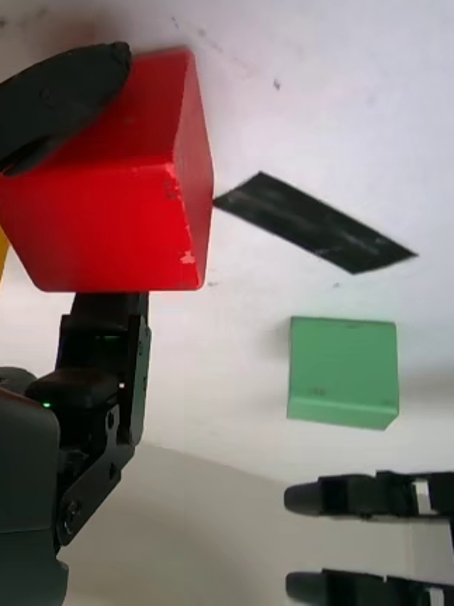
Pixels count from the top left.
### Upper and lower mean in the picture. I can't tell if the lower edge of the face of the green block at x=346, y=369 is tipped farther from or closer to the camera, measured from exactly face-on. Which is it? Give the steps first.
Normal (right, down, forward): [-0.03, -0.39, -0.92]
Result: closer

